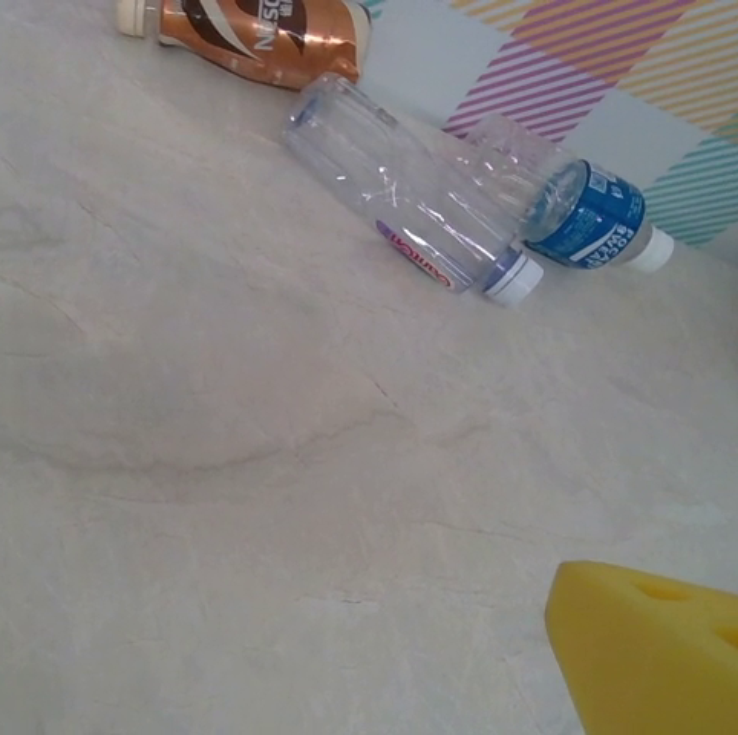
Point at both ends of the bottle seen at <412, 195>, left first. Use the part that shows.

<301, 93> and <522, 298>

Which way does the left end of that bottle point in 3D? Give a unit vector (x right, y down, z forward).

x=-0.71, y=-0.69, z=-0.10

